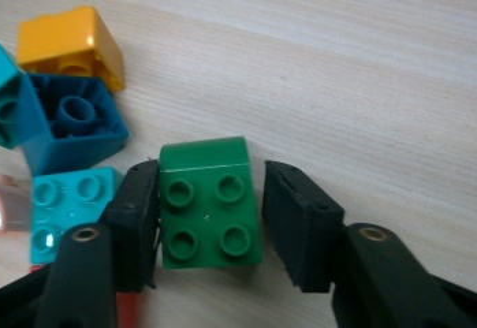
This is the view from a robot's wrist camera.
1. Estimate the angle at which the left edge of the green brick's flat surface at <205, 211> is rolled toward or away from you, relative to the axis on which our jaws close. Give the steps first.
Normal (right, down, forward): [0.01, -0.13, -0.99]
Line between the fingertips: [0.98, 0.01, 0.18]
Result: Away by 10 degrees.
